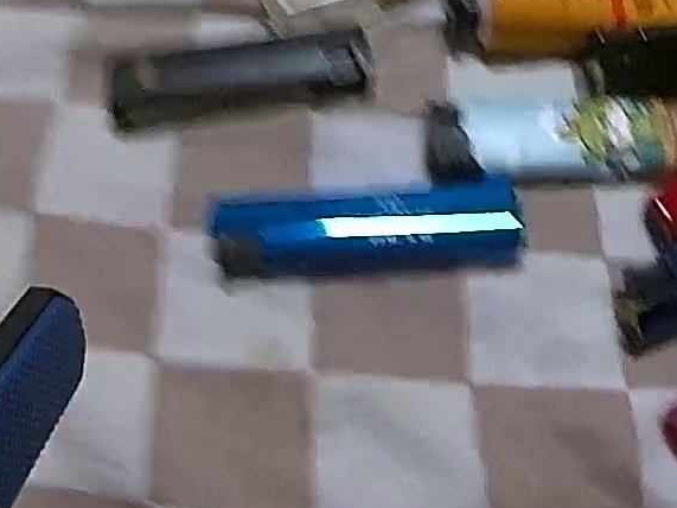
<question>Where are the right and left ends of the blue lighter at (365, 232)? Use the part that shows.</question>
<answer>(523, 221) and (208, 239)</answer>
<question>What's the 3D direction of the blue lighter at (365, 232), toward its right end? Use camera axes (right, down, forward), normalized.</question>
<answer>x=1.00, y=-0.06, z=0.00</answer>
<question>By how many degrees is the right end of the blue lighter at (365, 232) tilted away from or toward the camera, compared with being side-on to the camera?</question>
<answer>Away by 2°</answer>
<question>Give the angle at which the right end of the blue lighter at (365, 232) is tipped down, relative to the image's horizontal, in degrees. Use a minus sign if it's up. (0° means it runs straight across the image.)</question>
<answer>-3</answer>
